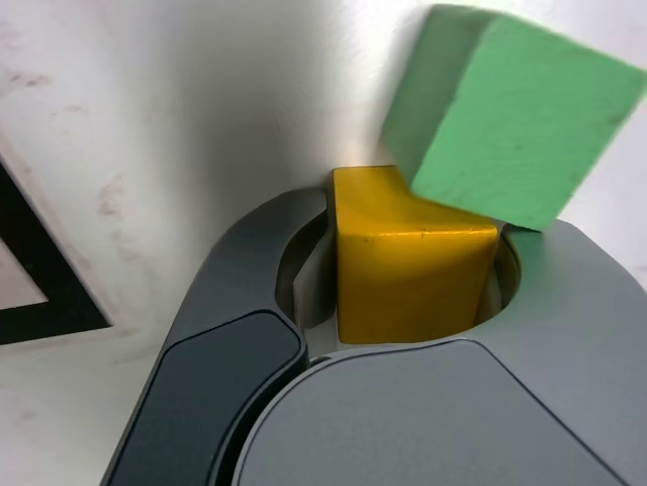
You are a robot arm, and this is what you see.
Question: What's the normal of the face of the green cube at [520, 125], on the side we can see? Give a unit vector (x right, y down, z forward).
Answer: [-0.01, 0.43, -0.90]

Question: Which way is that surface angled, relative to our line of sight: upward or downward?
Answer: down

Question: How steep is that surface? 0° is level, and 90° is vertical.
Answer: 9 deg

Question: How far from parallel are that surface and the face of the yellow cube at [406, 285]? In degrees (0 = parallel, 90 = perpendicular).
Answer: 6 deg

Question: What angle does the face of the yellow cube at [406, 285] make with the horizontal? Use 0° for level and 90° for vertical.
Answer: 5 deg

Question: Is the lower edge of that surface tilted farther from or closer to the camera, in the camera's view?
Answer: farther

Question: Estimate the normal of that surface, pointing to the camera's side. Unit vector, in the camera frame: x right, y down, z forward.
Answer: [-0.03, 0.53, -0.85]

